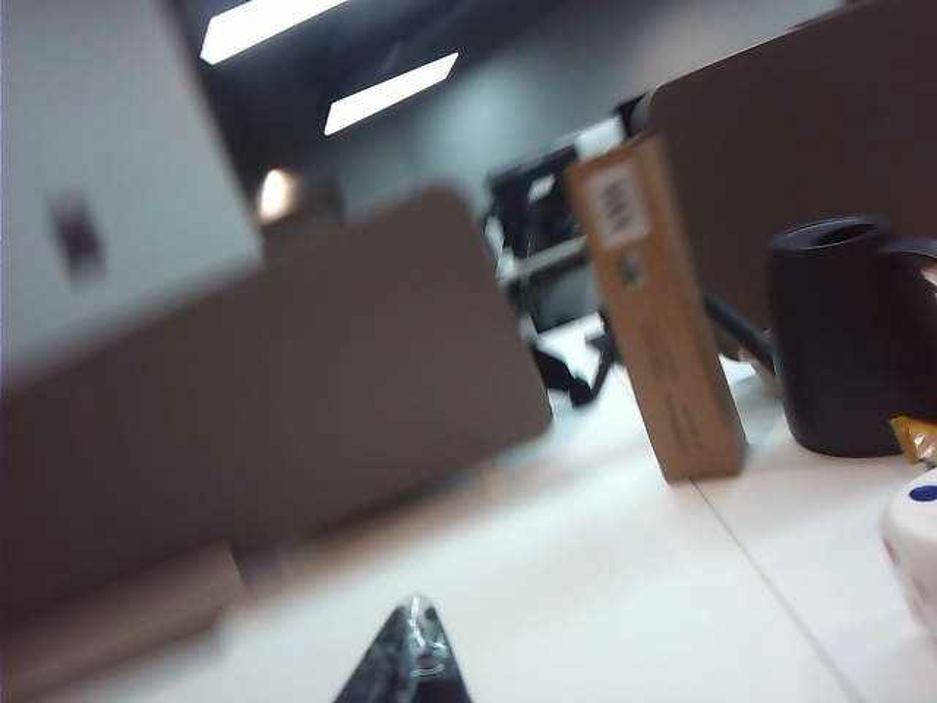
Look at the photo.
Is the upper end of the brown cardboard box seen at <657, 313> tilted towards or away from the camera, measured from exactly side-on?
Towards.
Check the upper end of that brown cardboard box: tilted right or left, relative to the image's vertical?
Left.
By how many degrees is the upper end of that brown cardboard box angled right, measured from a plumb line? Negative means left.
4
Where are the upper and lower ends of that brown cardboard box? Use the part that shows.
<606, 150> and <709, 479>
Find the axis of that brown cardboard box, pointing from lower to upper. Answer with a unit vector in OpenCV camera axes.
(-0.34, -0.92, -0.17)
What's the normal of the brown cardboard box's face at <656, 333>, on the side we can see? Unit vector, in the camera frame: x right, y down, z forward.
(-0.47, 0.33, -0.82)
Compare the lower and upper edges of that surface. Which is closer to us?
Upper.
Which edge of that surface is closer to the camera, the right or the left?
Right.
